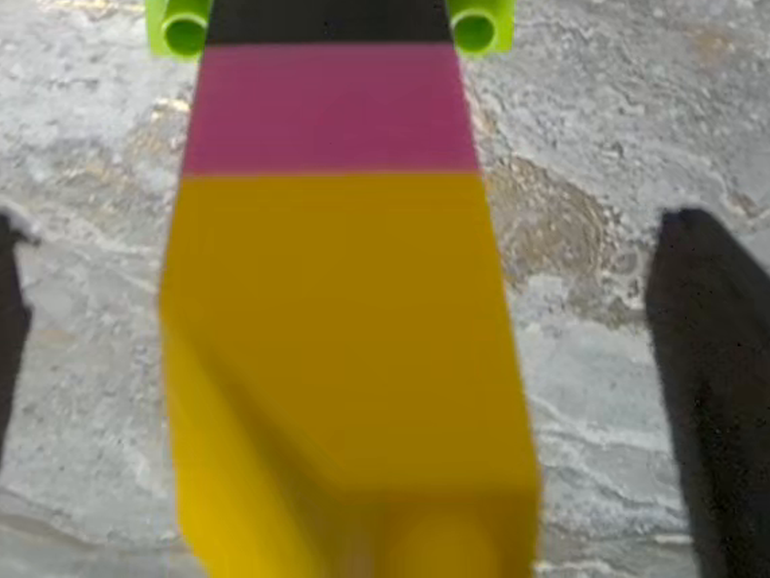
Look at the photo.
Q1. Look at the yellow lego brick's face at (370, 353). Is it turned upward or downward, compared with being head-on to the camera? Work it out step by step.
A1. Normal (right, down, forward): [0.01, -0.52, -0.86]
Result: Upward

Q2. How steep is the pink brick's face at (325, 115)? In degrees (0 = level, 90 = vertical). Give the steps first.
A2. Normal (right, down, forward): [0.02, -0.62, -0.78]
Up: [0.05, 0.75, -0.66]
Result: 87 deg

